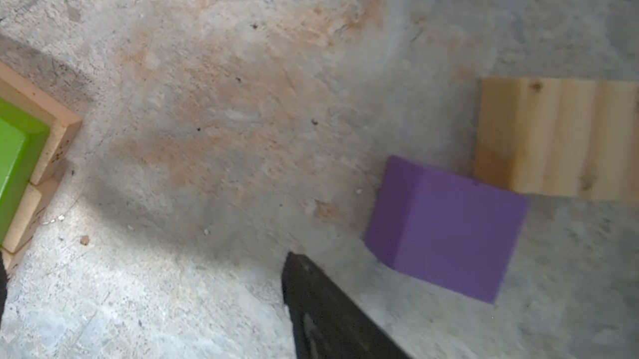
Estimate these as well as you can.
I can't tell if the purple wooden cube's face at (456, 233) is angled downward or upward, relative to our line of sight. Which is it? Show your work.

Normal (right, down, forward): x=0.30, y=0.26, z=-0.92
Result: Down

